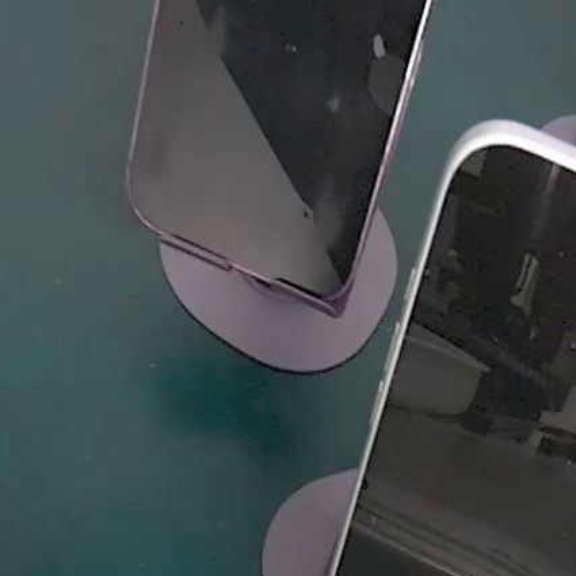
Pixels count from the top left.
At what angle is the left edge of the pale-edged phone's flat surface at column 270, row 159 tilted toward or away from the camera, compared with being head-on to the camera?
8 degrees away
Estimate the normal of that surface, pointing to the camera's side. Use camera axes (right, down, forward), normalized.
(-0.12, 0.05, -0.99)
